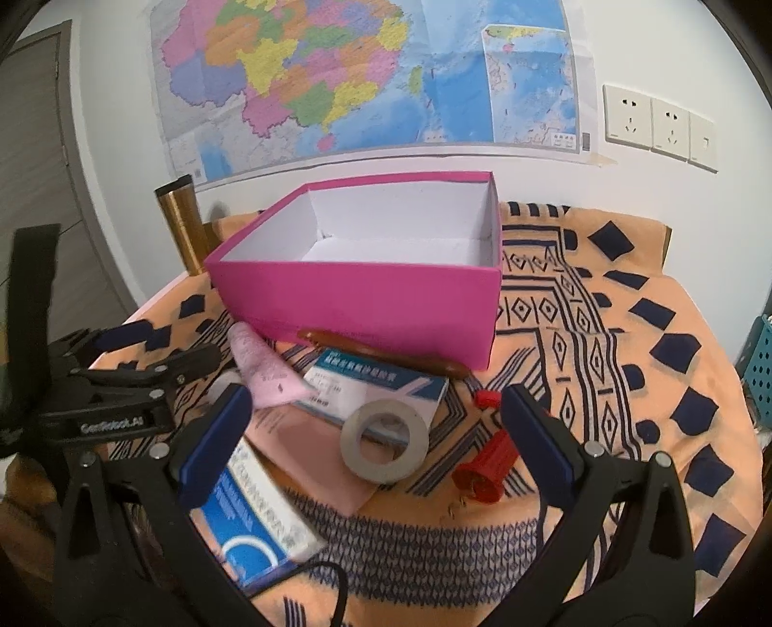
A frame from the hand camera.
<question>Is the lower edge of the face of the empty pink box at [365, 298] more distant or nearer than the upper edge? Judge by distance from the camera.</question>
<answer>more distant</answer>
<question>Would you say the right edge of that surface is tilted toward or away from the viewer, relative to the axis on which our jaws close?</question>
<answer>toward the viewer</answer>
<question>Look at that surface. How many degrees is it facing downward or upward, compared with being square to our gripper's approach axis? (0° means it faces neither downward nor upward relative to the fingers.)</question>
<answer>downward by 27 degrees</answer>
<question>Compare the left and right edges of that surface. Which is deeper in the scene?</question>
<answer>the left edge</answer>
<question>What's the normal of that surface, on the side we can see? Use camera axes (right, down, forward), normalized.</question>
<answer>(-0.30, 0.65, -0.70)</answer>
